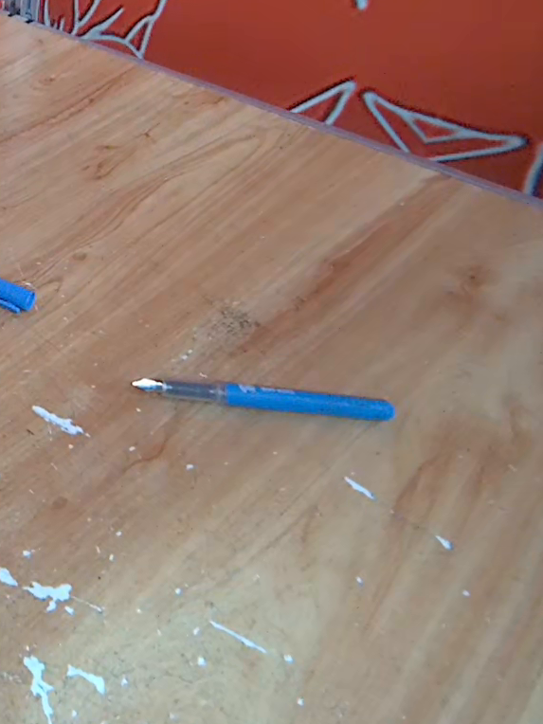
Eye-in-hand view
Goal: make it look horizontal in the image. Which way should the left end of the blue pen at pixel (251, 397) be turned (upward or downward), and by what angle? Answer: Turn it 6° down
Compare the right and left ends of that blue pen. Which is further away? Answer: Right
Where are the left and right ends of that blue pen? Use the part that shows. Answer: (132, 384) and (394, 411)
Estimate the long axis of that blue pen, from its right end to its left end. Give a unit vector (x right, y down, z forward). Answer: (-0.95, -0.04, -0.29)
